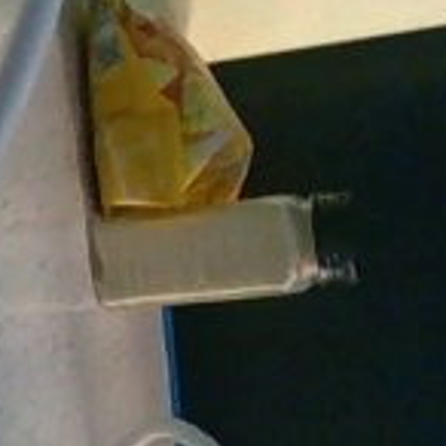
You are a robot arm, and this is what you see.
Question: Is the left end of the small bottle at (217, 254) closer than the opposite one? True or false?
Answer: false

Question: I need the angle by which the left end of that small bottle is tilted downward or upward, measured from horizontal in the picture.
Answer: 7° down

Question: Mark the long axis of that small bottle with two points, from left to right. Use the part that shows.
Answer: (93, 270) and (352, 237)

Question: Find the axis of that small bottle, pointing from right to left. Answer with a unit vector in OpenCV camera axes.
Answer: (-0.97, 0.14, 0.19)

